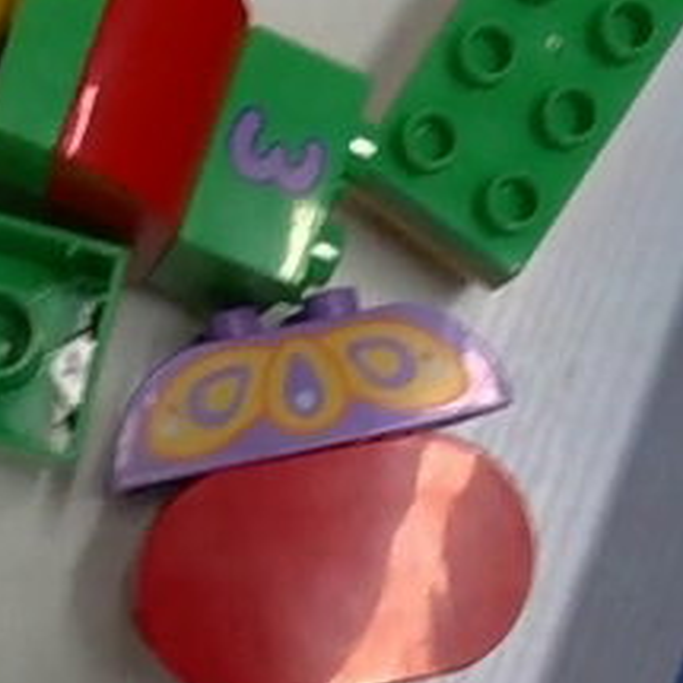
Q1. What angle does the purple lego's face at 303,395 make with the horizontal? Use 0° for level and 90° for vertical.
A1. 1 degree

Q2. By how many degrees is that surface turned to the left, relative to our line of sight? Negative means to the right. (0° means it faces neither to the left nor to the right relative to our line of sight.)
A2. -10

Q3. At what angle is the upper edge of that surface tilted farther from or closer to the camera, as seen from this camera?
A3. farther by 7 degrees

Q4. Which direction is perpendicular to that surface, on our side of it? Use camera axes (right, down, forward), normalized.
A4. (0.20, -0.17, -0.97)

